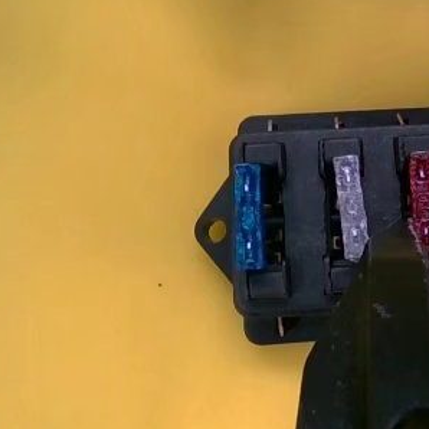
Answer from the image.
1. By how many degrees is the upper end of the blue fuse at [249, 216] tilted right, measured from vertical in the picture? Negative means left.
-3
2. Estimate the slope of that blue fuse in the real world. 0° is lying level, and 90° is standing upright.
2°.
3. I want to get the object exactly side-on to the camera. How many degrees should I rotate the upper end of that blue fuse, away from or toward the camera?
Turn it 6° toward the camera.
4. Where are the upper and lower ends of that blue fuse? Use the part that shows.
[247, 163] and [252, 270]
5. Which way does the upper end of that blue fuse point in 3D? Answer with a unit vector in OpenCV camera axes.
[-0.05, -0.99, 0.11]
